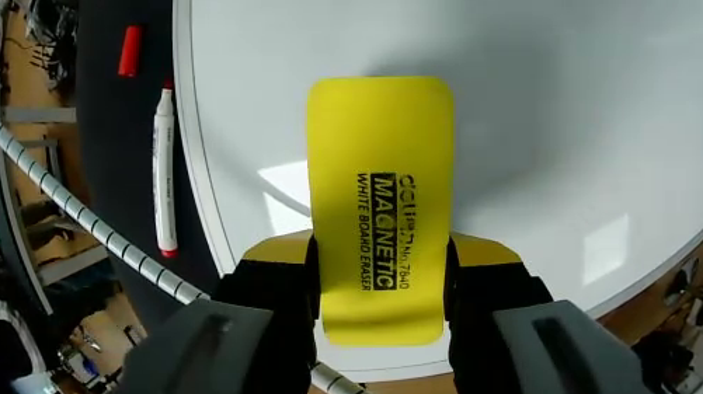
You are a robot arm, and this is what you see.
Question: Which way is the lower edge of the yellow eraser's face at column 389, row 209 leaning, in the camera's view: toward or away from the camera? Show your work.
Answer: Normal (right, down, forward): [-0.08, 0.24, -0.97]
Result: Away

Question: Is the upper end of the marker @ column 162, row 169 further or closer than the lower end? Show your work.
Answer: Ends: upper column 168, row 80; lower column 169, row 257
Axis, lower to upper (right, down, forward): [0.10, -0.96, -0.28]
Result: Closer

